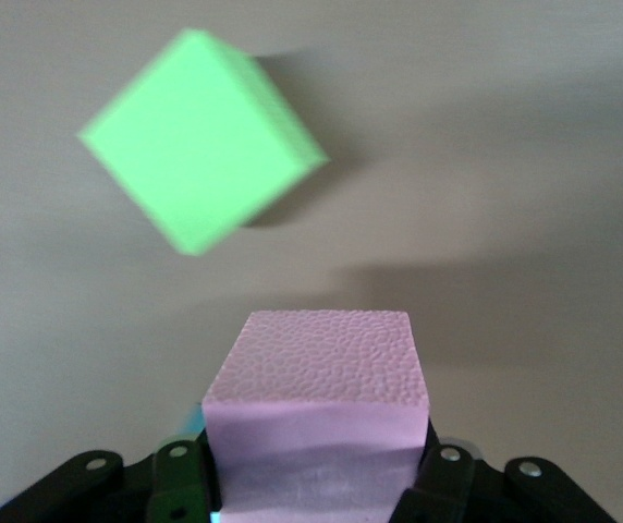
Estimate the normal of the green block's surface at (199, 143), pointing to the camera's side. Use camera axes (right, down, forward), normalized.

(-0.17, 0.29, -0.94)

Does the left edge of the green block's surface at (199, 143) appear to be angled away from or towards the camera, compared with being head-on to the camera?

away

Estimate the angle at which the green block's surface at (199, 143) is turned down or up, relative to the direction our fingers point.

12 degrees down

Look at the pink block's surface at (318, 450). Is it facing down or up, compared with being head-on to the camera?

down

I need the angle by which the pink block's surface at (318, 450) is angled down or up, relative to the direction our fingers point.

14 degrees down

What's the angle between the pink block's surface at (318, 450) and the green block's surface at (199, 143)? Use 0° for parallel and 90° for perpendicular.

6 degrees

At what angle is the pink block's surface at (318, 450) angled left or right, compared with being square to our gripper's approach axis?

1 degree right

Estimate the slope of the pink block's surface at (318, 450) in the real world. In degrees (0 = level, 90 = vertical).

6 degrees

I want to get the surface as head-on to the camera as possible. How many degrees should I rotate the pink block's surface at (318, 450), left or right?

turn it 3 degrees right

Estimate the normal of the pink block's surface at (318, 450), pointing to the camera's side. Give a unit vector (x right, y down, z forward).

(-0.06, 0.32, -0.95)

